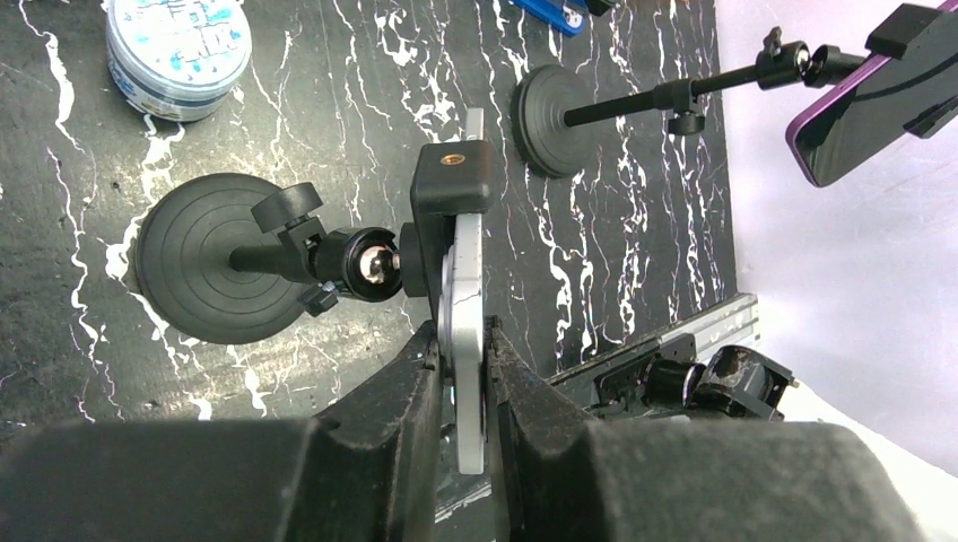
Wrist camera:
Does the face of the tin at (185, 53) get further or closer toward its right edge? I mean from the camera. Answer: further
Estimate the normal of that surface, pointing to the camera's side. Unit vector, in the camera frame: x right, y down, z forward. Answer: (0.61, 0.04, -0.79)
